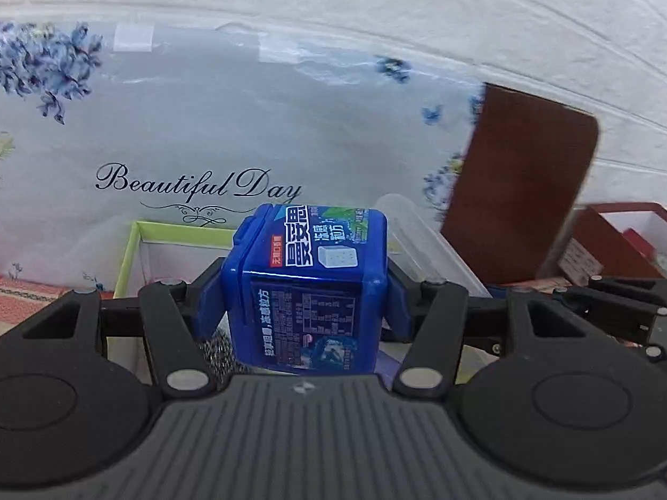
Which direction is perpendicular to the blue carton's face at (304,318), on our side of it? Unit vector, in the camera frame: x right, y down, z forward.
x=-0.05, y=0.54, z=-0.84
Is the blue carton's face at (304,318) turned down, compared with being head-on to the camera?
Yes
